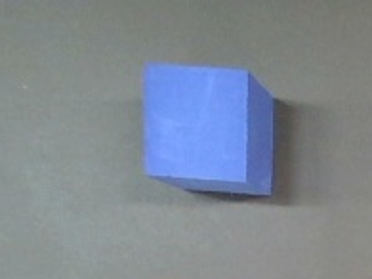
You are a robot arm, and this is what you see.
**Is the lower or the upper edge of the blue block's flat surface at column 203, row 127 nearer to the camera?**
Lower.

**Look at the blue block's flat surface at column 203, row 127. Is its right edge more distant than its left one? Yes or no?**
No.

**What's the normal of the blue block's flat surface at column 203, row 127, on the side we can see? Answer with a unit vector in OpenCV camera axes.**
[-0.34, -0.18, -0.93]

